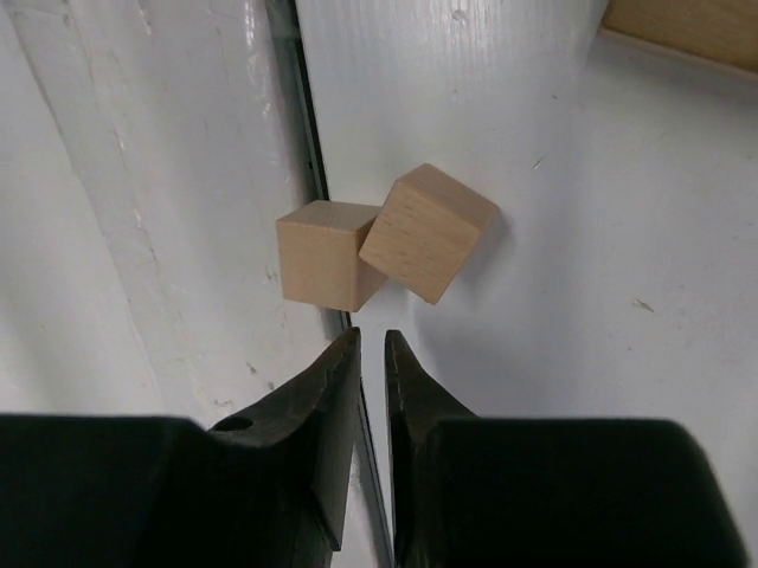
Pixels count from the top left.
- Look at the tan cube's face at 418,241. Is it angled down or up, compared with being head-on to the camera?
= down
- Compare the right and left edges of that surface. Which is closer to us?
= right
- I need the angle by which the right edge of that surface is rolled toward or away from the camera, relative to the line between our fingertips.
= 19° toward
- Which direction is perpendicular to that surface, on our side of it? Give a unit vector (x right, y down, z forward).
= [-0.36, 0.38, -0.85]
